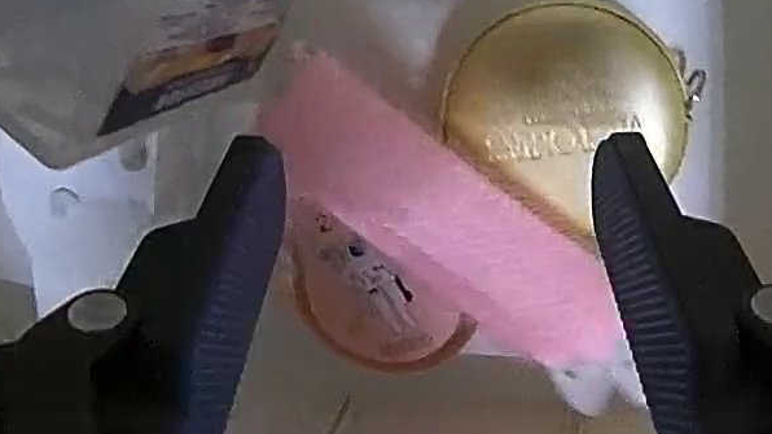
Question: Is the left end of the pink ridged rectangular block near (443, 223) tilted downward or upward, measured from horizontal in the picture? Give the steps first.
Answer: Ends: left (279, 84); right (614, 353)
Result: Upward.

